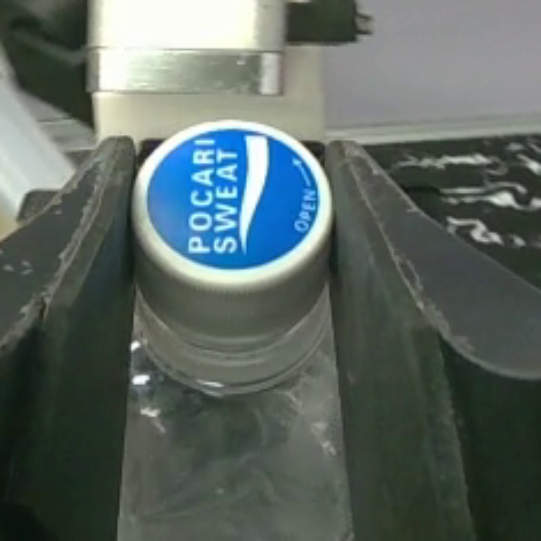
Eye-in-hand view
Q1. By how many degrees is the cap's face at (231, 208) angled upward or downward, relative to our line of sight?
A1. 34° up

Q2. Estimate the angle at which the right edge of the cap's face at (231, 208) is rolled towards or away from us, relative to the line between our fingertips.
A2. 1° towards

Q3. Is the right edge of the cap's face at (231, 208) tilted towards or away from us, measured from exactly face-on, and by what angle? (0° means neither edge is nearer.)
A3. 3° towards

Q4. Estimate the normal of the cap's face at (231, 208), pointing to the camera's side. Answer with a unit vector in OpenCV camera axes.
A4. (-0.01, -0.50, -0.87)

